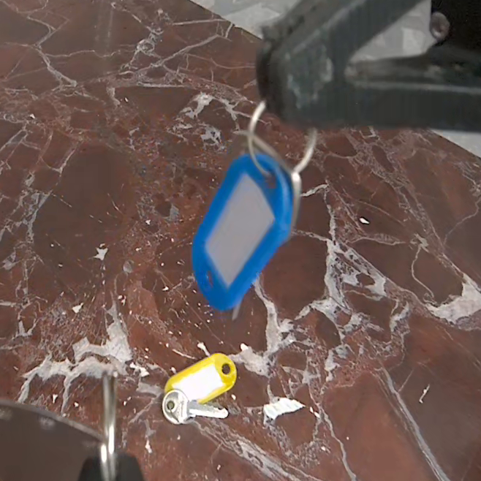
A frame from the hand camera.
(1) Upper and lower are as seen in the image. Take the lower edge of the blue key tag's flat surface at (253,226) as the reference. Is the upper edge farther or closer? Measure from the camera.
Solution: Closer
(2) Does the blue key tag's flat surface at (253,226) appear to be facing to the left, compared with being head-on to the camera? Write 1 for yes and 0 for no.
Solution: 1
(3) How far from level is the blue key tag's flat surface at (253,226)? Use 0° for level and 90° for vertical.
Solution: 87°
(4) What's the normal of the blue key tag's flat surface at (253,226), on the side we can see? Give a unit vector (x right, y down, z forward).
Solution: x=-0.75, y=0.22, z=-0.62
